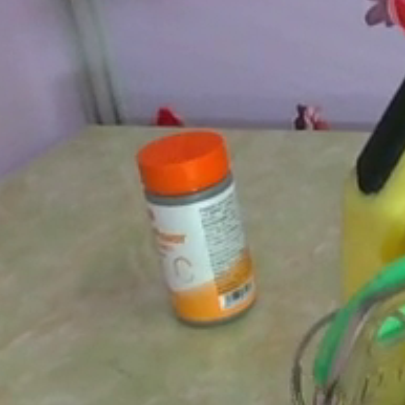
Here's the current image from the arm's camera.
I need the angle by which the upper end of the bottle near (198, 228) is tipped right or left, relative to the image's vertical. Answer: 12 deg left.
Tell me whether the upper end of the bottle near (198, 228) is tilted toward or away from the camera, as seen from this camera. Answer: Toward.
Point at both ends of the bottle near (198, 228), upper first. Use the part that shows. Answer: (177, 132) and (218, 323)
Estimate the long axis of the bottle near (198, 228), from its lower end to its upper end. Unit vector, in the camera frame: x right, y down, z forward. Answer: [-0.19, -0.91, -0.37]
